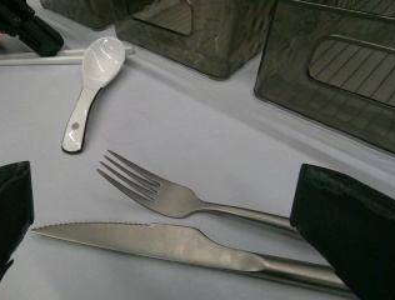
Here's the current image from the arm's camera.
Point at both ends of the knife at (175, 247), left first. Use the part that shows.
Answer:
(34, 221) and (350, 280)
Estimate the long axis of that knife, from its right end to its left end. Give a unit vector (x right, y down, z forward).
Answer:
x=-0.99, y=-0.09, z=0.05
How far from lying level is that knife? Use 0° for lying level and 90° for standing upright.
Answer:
0 deg
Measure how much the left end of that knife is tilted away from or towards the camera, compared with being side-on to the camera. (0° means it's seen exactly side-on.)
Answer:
6 deg away from the camera
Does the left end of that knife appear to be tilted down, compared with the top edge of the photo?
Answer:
nope
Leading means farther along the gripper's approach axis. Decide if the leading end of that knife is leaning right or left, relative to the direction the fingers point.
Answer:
left
